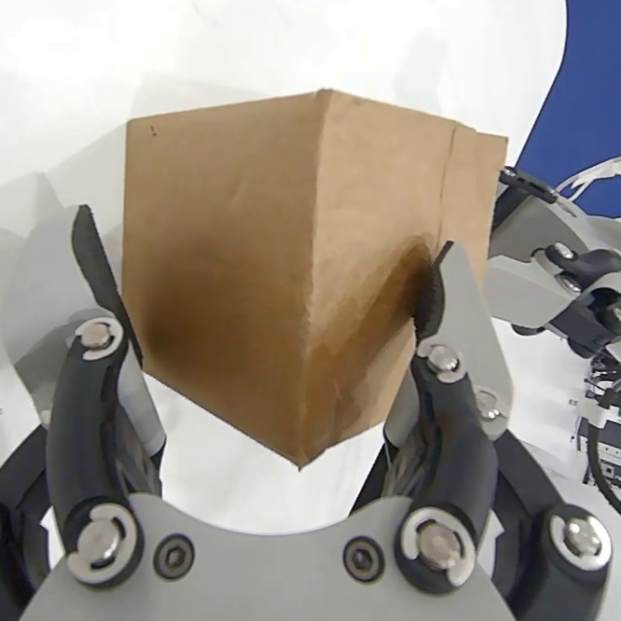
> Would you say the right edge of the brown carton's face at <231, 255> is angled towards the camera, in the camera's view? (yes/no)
yes
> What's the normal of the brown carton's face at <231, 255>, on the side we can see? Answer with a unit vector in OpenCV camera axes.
x=-0.60, y=0.17, z=-0.78
